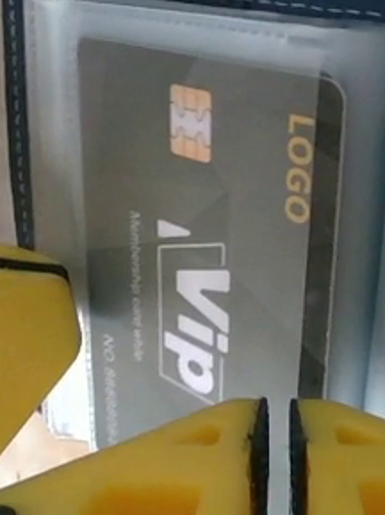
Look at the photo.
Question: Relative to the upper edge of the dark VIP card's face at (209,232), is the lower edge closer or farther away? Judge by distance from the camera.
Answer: Farther away.

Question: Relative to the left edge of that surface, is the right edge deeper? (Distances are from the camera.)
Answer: Nope.

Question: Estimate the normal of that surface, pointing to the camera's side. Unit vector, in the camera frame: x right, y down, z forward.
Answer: x=-0.69, y=0.30, z=-0.66

